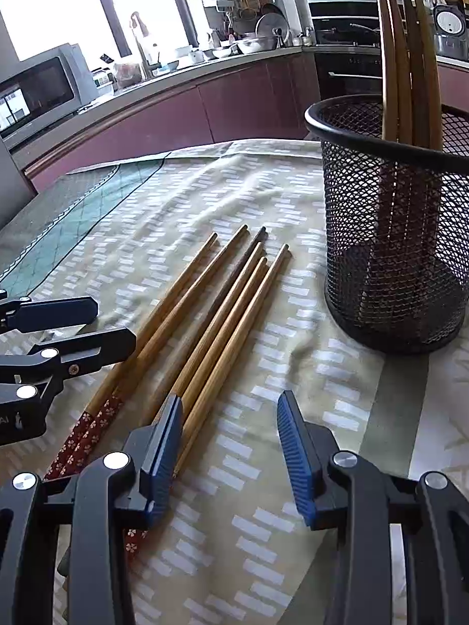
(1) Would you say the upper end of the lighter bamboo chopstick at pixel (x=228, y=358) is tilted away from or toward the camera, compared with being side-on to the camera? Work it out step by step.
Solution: Ends: upper (x=286, y=244); lower (x=169, y=470)
Axis, lower to upper (right, down, forward): [0.41, -0.74, 0.53]
Result: away
